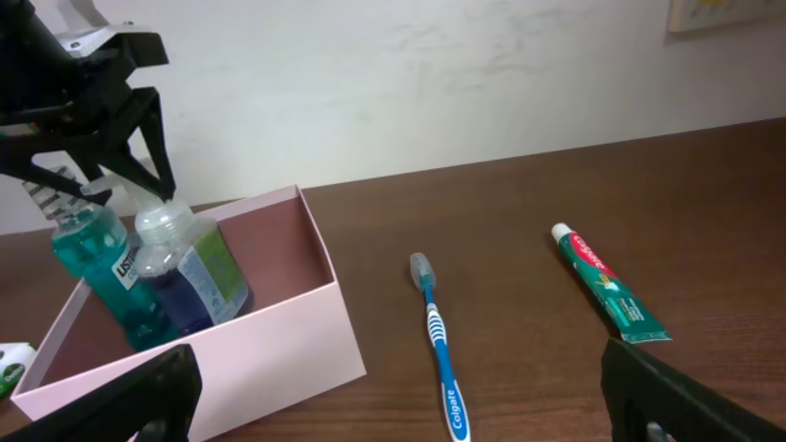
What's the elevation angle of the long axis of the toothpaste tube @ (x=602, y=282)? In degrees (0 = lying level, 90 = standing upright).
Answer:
5°.
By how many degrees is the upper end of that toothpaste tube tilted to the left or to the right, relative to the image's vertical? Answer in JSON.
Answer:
{"direction": "left", "degrees": 39}
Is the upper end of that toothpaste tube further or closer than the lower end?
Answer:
Further.
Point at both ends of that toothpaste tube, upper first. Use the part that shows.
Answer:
(x=555, y=225) and (x=655, y=347)
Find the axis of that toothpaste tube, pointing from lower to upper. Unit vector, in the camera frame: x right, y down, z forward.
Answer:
x=-0.12, y=-0.54, z=0.83
